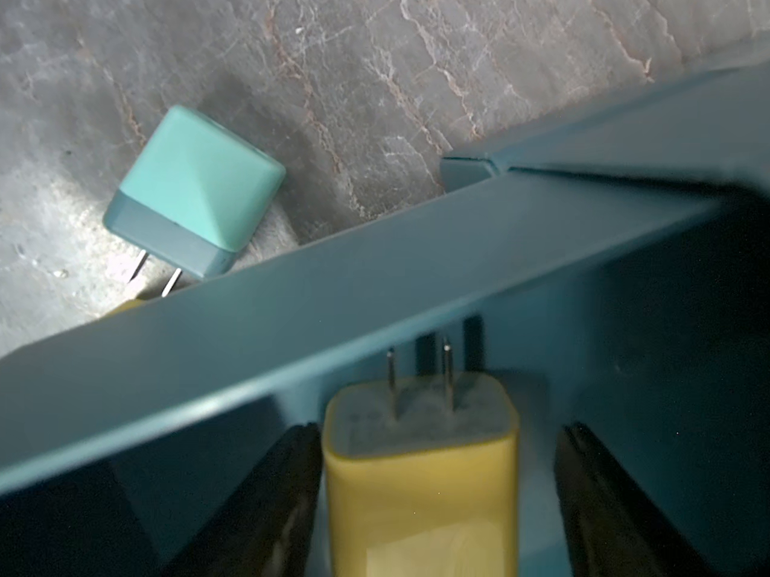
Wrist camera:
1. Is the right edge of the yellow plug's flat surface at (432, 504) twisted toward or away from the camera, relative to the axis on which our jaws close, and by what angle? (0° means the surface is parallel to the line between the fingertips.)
9° away.
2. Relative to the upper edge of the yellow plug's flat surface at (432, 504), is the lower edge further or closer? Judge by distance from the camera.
Further.
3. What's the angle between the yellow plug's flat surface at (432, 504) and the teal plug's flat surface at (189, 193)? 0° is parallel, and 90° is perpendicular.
5°.
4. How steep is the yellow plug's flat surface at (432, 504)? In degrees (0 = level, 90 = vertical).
4°.
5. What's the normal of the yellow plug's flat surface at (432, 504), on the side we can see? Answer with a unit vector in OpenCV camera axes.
(0.03, 0.28, -0.96)
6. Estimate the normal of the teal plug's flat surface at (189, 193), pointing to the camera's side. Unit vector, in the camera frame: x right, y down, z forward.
(0.12, 0.27, -0.96)
